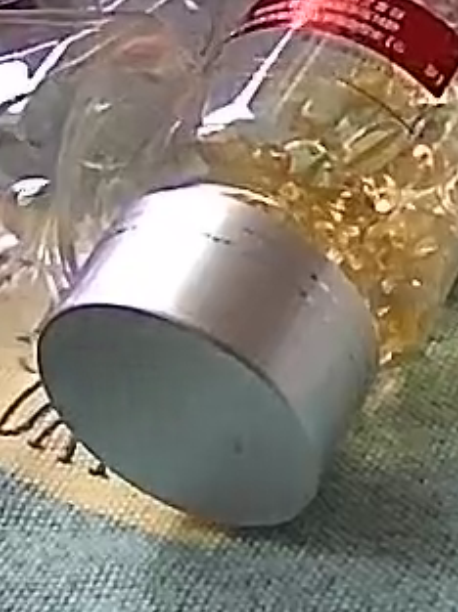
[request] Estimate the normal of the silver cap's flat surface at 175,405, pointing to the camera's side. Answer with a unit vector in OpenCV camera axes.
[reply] [-0.45, 0.63, -0.63]
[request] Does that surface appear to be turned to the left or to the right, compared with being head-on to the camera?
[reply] Left
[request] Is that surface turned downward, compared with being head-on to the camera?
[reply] Yes
